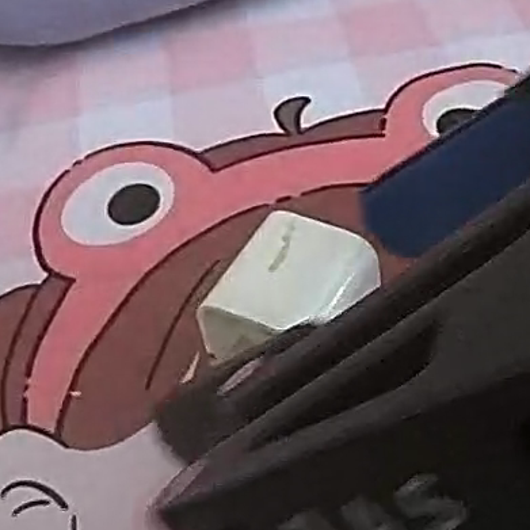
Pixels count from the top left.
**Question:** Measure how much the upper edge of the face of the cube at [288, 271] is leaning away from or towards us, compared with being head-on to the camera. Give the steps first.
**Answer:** Normal (right, down, forward): (-0.11, -0.67, -0.74)
Result: Away by 42°

